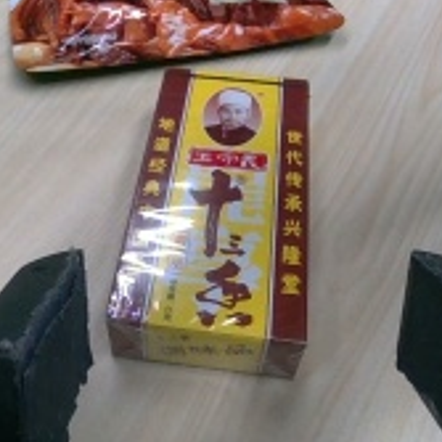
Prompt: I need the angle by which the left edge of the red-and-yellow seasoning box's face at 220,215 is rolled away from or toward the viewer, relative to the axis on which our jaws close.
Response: 1° toward

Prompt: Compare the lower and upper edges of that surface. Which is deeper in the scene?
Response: upper

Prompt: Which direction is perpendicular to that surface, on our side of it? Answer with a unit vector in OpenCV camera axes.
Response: (0.06, -0.63, -0.77)

